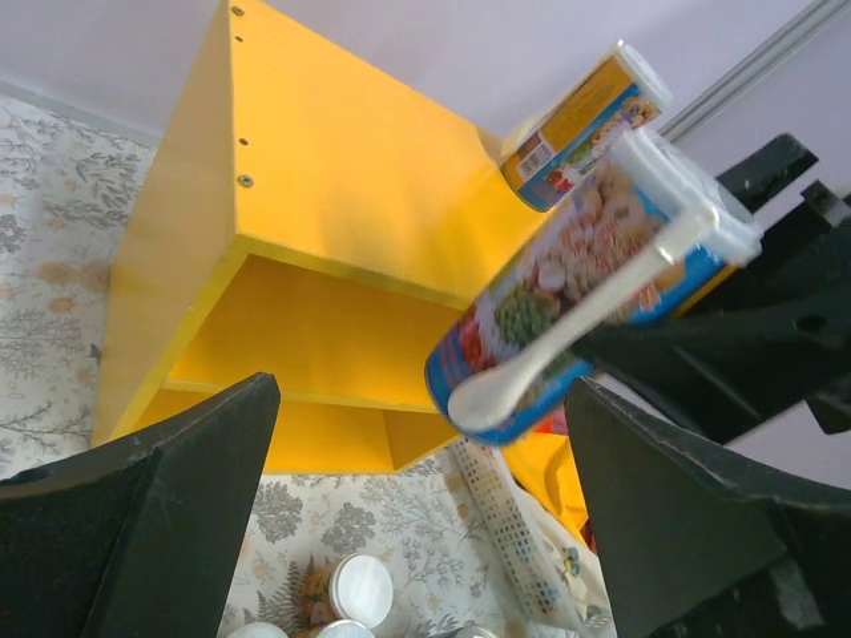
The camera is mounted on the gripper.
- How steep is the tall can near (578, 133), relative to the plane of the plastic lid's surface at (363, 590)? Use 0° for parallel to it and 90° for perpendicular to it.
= 89 degrees
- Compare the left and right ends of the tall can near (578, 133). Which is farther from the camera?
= left
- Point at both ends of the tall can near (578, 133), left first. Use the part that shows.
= (516, 193) and (649, 64)
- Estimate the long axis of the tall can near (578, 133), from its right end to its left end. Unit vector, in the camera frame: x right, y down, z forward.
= (-0.60, 0.54, 0.59)
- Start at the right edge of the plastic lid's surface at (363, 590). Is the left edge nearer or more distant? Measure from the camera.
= nearer
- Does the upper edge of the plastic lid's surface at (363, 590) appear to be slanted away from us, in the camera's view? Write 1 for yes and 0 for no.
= 1
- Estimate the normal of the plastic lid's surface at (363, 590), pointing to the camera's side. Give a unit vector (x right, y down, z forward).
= (0.60, -0.52, -0.61)
